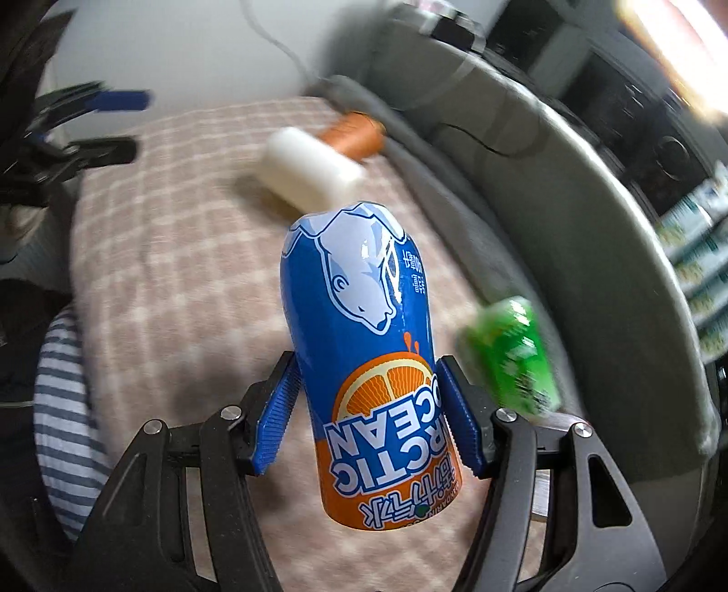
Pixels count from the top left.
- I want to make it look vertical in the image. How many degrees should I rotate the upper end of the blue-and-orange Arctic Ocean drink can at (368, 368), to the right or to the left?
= Turn it to the right by 10 deg
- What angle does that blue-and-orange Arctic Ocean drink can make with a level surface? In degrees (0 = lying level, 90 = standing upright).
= 10 deg
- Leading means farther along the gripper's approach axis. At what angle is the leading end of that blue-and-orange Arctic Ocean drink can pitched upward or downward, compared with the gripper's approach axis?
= Upward by 59 deg
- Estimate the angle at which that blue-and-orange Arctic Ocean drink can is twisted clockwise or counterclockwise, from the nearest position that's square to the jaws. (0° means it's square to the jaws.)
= Counterclockwise by 12 deg
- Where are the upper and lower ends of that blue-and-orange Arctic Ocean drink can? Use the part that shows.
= (341, 206) and (398, 527)
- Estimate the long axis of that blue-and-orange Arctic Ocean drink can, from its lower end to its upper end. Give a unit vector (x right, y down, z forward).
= [-0.17, -0.95, 0.25]
